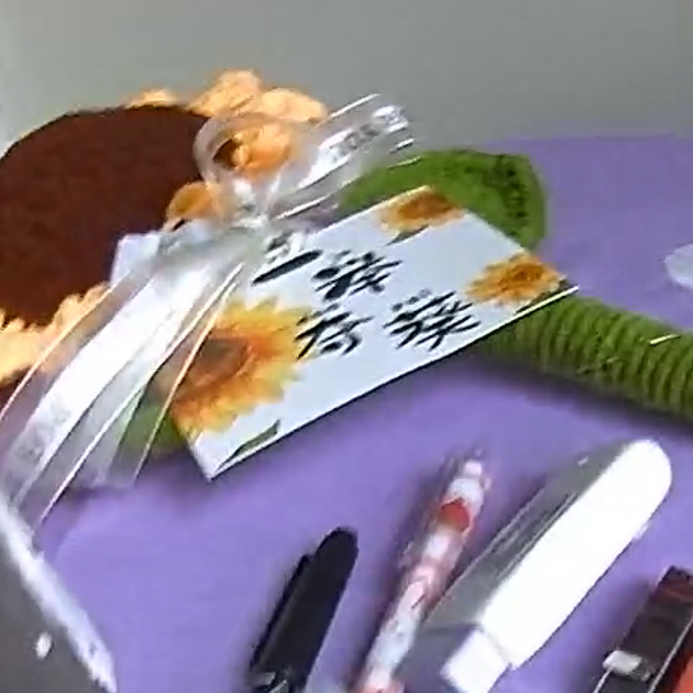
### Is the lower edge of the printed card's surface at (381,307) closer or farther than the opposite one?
closer

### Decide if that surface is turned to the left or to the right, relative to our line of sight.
to the left

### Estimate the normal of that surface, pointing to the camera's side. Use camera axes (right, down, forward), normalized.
[-0.28, -0.76, -0.59]

